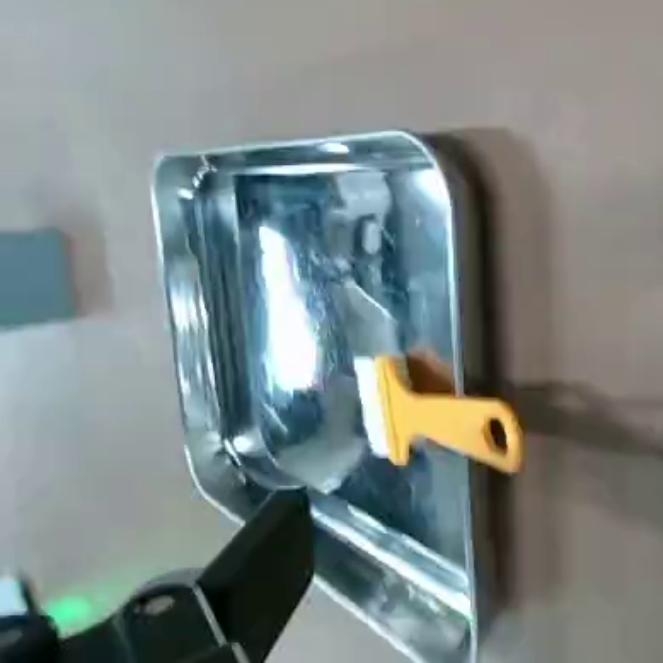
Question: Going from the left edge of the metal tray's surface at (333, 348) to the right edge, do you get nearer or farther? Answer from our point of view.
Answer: nearer

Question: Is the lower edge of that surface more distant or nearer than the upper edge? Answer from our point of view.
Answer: more distant

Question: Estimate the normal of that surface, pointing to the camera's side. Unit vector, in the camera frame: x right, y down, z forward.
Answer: x=-0.86, y=0.20, z=-0.48

